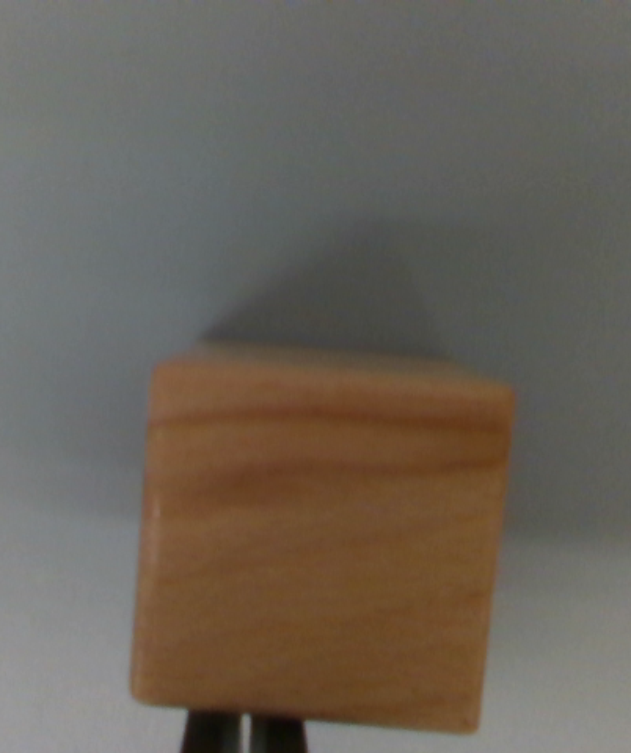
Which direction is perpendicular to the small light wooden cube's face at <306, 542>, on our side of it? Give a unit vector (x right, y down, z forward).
[0.03, 0.06, -1.00]

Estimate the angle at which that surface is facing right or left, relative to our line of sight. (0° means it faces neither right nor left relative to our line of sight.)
Right by 1 degree

